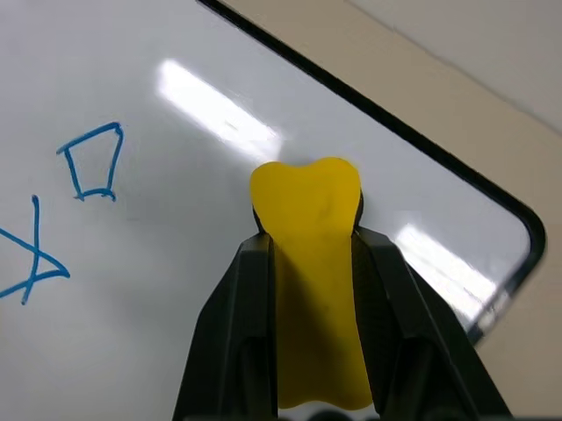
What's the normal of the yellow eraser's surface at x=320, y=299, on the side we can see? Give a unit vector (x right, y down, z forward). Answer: x=-0.07, y=-0.05, z=-1.00
